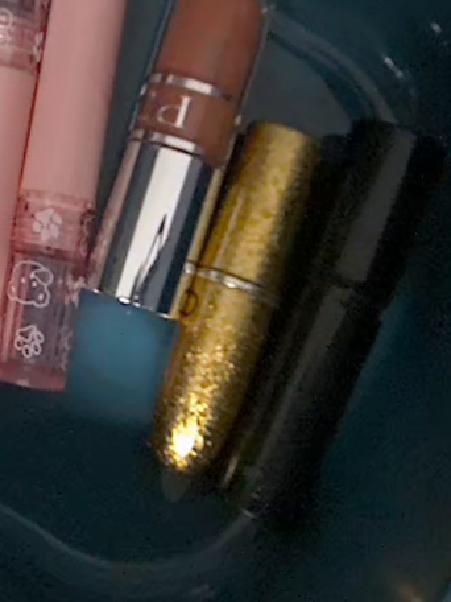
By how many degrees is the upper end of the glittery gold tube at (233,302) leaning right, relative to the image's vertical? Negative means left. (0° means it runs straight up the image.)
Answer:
17
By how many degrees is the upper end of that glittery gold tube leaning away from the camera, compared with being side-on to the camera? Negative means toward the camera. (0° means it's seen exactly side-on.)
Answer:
3
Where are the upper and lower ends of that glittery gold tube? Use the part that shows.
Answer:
(288,127) and (178,476)
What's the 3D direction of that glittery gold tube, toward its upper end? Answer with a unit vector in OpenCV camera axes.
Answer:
[0.32, -0.95, 0.04]
